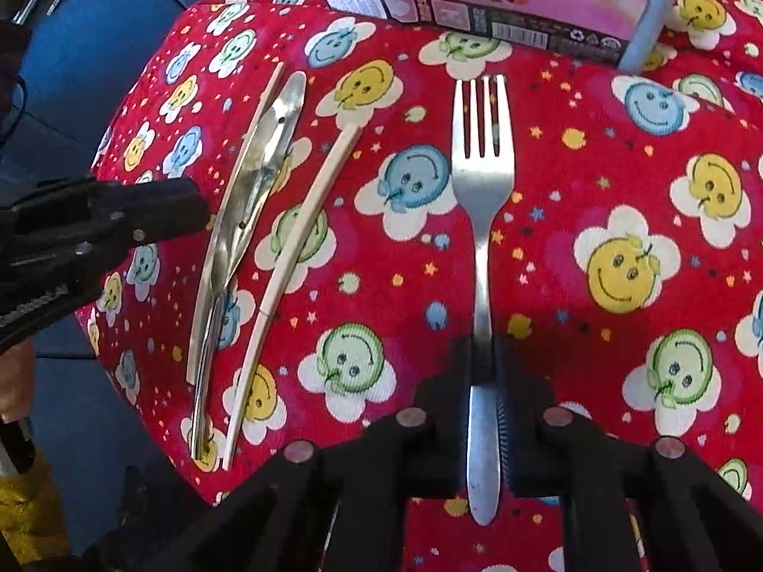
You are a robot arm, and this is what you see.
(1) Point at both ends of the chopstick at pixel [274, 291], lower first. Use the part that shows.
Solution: [224, 469] and [355, 122]
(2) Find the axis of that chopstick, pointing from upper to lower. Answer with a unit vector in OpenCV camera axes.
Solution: (-0.41, 0.91, 0.09)
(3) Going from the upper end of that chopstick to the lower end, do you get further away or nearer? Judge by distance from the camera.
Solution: further away
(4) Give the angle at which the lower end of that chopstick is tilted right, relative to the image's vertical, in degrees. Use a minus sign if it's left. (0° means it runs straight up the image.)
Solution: -21
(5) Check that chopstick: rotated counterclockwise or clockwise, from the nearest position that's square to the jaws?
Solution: clockwise
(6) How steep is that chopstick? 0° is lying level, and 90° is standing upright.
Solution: 1 degree
